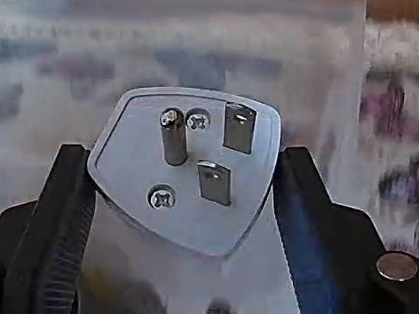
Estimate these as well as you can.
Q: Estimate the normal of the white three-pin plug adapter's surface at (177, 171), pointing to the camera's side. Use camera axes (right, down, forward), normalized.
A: [0.02, -0.45, -0.89]
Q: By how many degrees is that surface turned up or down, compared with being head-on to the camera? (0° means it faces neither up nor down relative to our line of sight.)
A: Up by 26°.
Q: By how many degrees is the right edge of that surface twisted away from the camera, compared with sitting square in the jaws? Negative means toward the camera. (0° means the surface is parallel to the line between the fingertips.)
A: -2
